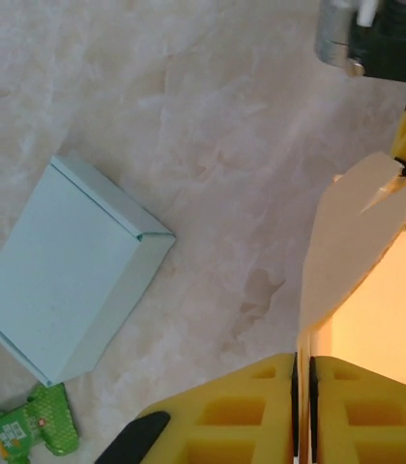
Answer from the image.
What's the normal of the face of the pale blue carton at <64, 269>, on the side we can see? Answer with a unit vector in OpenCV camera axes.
(-0.46, 0.02, -0.89)
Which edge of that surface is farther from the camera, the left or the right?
The left edge.
